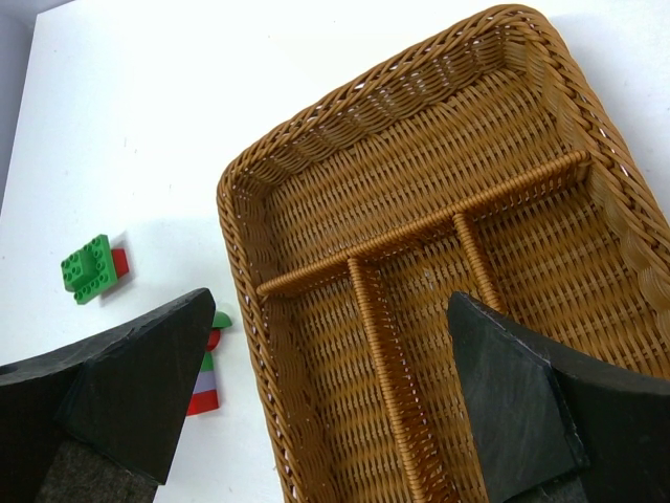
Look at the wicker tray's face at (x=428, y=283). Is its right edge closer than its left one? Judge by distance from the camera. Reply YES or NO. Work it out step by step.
Normal (right, down, forward): x=-0.44, y=-0.13, z=-0.89
Result: YES
